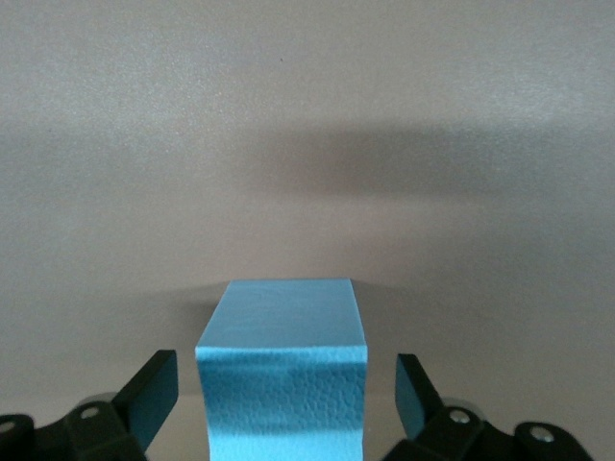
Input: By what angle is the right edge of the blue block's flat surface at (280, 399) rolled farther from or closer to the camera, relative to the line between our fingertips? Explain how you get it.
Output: Normal (right, down, forward): (0.02, 0.23, -0.97)
Line between the fingertips: (1.00, -0.02, -0.01)
Result: 1° farther.
